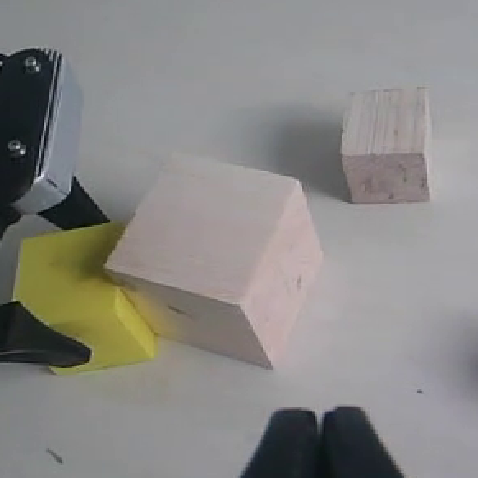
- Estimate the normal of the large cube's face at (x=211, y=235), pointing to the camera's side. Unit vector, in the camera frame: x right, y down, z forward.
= (-0.25, -0.54, -0.81)
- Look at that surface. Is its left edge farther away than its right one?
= Yep
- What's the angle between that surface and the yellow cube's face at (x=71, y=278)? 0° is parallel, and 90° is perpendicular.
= 2°
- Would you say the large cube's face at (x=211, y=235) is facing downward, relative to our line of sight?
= Nope
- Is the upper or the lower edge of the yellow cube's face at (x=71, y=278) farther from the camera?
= The upper edge
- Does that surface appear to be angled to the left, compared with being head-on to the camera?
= Yep
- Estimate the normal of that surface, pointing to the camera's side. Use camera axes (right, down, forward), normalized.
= (-0.29, -0.54, -0.79)
